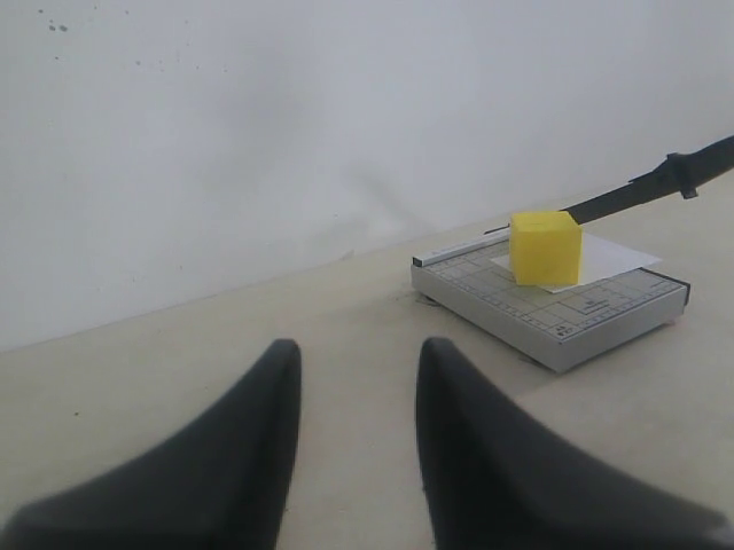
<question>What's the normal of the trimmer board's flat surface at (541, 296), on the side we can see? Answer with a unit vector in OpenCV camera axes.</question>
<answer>(-0.08, -0.90, -0.43)</answer>
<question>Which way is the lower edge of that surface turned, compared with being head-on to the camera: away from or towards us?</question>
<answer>towards us</answer>
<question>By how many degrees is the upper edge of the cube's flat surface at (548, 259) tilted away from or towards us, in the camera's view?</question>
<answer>24 deg towards us</answer>
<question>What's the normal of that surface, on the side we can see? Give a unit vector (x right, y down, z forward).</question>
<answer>(-0.12, 0.42, -0.90)</answer>
